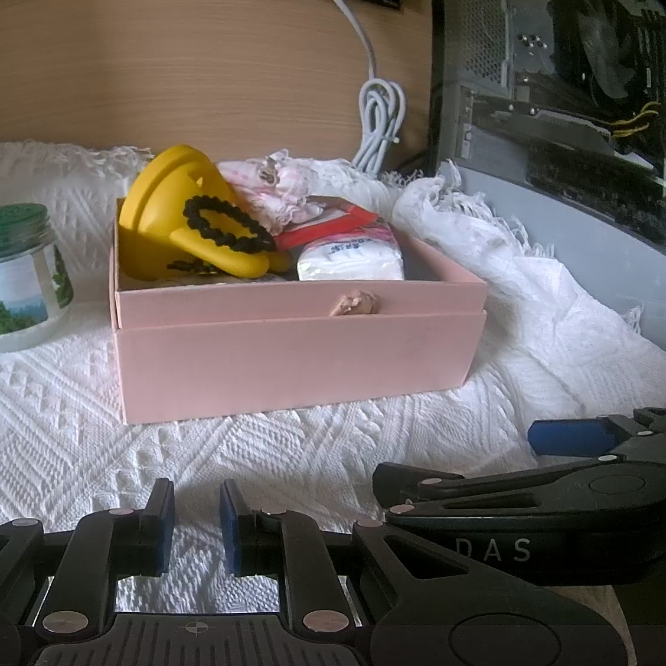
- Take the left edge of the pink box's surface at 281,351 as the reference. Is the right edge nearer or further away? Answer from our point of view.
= further away
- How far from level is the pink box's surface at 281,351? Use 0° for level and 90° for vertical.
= 88 degrees
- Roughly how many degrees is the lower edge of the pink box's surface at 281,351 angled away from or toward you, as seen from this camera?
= 31 degrees away from me
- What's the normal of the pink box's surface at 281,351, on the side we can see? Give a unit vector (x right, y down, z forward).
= [0.42, 0.45, -0.79]
